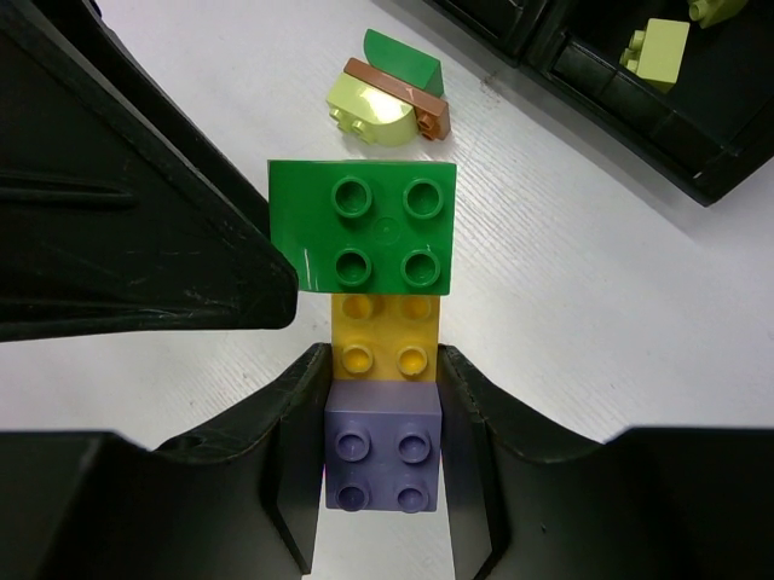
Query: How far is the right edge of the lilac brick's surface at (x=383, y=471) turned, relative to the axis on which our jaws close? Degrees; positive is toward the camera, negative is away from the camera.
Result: -1
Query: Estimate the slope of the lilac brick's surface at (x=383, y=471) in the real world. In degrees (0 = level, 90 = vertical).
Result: 21 deg
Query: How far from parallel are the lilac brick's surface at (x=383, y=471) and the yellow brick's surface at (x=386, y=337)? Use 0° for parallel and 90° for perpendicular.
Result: 2 deg
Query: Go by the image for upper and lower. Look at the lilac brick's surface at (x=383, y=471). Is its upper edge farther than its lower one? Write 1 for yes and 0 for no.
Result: 0
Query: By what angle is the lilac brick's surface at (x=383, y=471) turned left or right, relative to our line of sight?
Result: 1 deg right
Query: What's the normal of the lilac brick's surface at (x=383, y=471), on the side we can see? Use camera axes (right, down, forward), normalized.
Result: [0.02, 0.20, -0.98]
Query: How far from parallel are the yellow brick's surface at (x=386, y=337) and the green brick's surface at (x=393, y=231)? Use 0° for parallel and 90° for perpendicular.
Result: 2 deg
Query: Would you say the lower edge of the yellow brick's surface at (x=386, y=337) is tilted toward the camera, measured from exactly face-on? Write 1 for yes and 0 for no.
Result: 0
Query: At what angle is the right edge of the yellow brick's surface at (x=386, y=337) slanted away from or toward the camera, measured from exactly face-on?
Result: 1 deg toward
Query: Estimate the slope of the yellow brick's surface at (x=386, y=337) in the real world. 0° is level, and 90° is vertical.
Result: 22 deg
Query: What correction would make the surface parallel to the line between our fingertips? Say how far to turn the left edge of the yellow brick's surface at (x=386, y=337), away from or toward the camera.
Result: 0 deg
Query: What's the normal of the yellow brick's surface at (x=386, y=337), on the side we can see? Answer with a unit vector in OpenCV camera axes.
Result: [-0.01, 0.22, -0.97]
